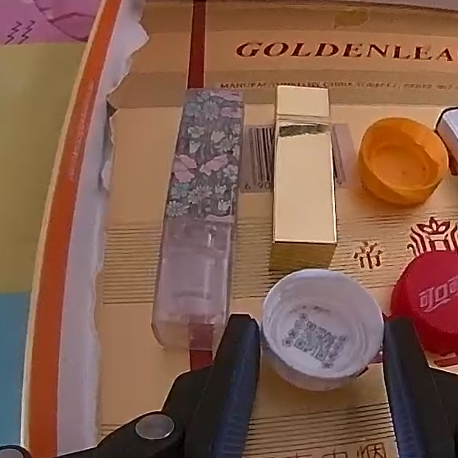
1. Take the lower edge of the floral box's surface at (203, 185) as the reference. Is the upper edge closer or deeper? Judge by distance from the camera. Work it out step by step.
Normal (right, down, forward): (0.01, -0.49, -0.87)
Result: deeper
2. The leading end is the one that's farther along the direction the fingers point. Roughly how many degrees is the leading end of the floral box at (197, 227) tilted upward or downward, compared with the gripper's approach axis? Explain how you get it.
Ends: upper (216, 88); lower (185, 366)
Axis, lower to upper (right, down, forward): (0.07, -0.89, 0.45)
Fingers: (0.17, -0.32, 0.93)
Result: up by 44°
